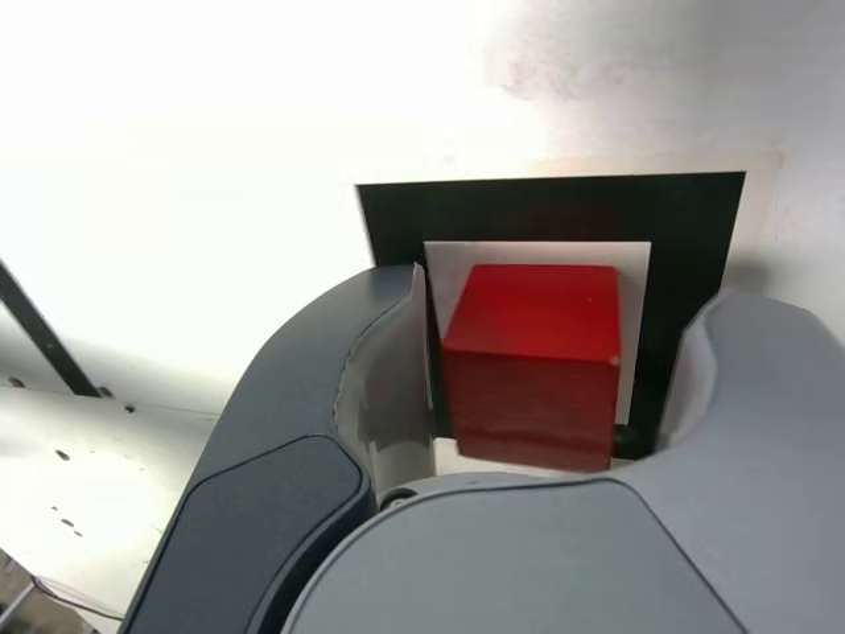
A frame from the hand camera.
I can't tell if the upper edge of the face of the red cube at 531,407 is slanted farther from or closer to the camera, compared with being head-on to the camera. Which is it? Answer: closer to the camera
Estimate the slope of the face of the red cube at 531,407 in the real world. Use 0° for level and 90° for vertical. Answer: 4°
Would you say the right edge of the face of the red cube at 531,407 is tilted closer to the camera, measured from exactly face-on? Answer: yep
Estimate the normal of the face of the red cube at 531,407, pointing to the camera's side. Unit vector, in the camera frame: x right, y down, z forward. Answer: [-0.30, 0.55, -0.78]
